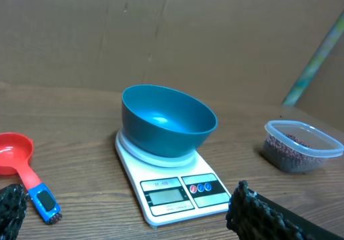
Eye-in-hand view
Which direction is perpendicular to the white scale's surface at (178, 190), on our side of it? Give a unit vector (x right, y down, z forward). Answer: x=0.36, y=-0.78, z=-0.52
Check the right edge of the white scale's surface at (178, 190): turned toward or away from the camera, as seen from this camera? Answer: Away from the camera
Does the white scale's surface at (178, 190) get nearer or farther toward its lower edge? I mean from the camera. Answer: Nearer
